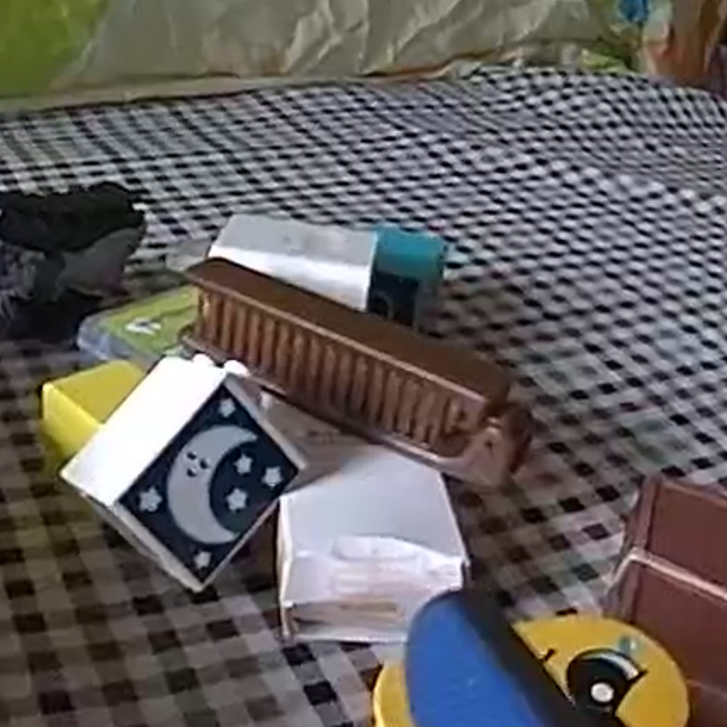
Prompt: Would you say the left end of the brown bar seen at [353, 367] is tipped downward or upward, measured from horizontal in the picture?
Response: Up

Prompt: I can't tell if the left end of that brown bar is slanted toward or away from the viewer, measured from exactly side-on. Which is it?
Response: Away

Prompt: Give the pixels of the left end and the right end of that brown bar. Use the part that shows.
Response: [179, 295] and [525, 442]

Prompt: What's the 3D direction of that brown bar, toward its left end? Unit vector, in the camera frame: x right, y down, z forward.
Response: [-0.84, -0.35, 0.41]

